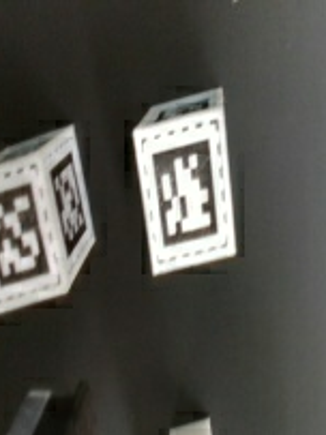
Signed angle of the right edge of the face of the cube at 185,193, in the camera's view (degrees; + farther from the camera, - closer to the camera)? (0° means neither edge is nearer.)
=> -5
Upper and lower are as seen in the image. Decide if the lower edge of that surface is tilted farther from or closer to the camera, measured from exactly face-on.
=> Farther from the camera.
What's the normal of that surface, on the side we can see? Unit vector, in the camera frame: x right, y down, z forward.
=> [-0.14, 0.28, -0.95]
